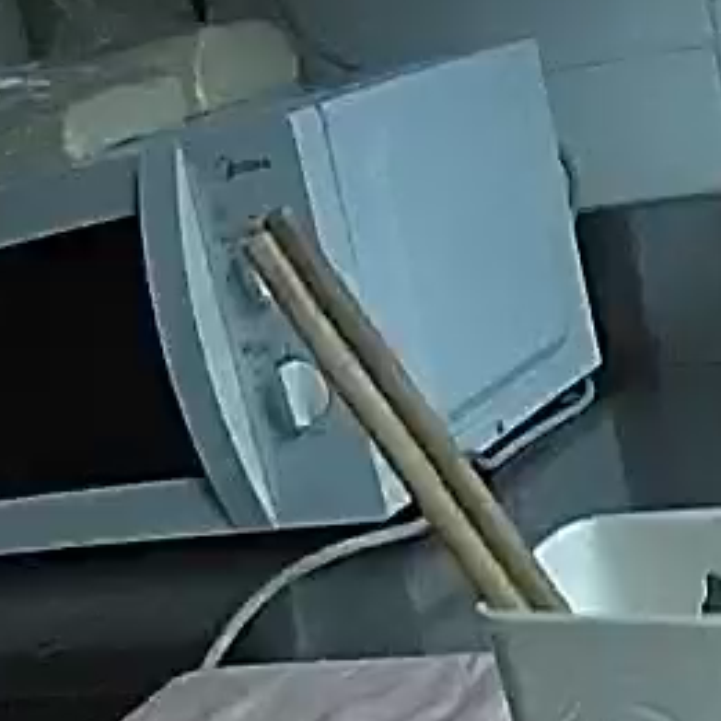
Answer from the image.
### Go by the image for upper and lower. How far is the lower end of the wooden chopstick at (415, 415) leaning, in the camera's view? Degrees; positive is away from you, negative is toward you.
8

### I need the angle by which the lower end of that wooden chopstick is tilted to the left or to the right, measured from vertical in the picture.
35° right

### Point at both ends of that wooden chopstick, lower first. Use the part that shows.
(558, 616) and (274, 214)

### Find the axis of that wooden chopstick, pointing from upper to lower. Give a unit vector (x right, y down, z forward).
(0.58, 0.81, 0.08)

